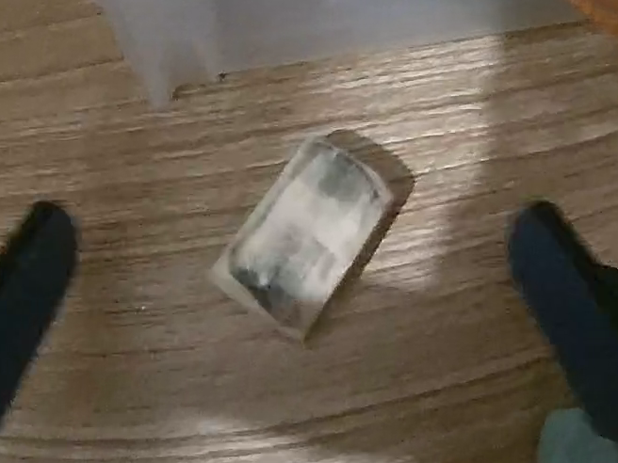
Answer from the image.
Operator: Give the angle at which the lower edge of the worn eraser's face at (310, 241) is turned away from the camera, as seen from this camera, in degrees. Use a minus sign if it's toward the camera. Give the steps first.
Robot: Normal (right, down, forward): [0.00, -0.26, -0.96]
Result: -14
